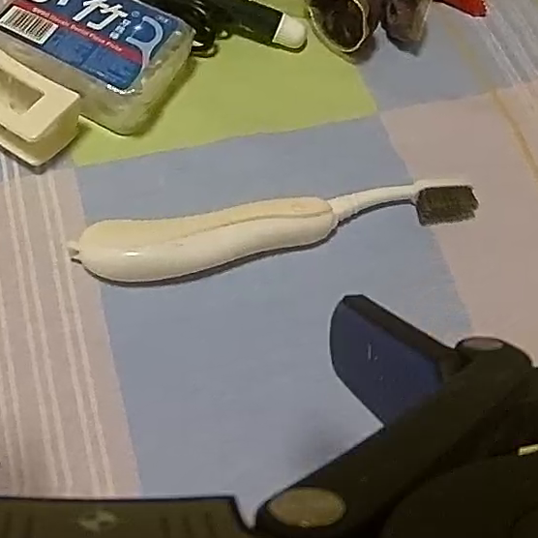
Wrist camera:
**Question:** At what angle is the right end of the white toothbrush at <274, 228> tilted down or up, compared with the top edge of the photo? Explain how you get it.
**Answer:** Ends: right <474, 180>; left <71, 269>
Result: Up by 12 degrees.

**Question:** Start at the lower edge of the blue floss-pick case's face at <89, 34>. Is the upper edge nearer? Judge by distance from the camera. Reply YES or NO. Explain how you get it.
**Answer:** Normal (right, down, forward): x=0.15, y=-0.38, z=-0.91
Result: NO

